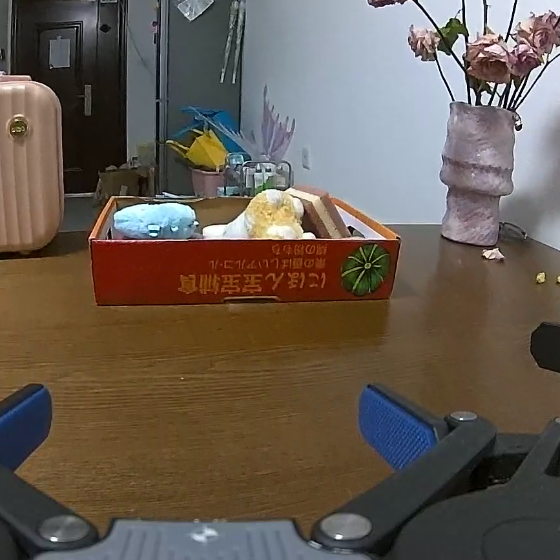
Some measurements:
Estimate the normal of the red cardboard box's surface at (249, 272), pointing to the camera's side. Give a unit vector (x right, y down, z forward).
(0.22, 0.41, -0.89)

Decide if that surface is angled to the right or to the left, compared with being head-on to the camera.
right

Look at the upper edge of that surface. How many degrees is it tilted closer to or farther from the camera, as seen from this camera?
23° closer

